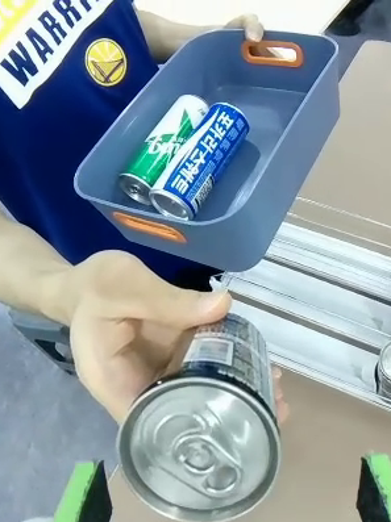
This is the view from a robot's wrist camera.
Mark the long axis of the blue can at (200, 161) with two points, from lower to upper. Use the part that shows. (165, 215) and (237, 108)
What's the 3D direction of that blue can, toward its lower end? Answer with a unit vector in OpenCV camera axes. x=-0.48, y=0.82, z=-0.31
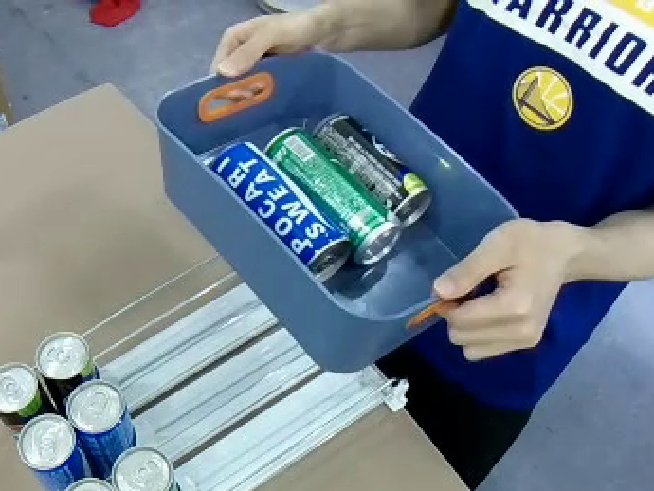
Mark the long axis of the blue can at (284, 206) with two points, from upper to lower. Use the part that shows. (224, 148) and (341, 266)
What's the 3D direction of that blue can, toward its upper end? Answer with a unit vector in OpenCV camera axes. x=-0.65, y=-0.68, z=0.34
